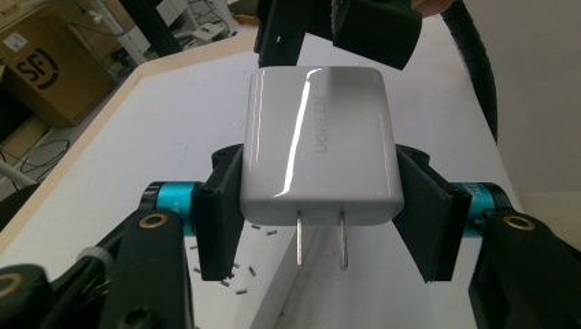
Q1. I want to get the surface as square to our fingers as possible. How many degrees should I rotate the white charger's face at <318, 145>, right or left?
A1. Turn it 1° right.

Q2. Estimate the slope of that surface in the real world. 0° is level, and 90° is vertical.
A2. 23°.

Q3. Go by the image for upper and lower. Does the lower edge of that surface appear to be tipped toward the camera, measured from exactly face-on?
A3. Yep.

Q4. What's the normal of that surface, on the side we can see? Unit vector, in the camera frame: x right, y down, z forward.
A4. (-0.02, -0.44, -0.90)

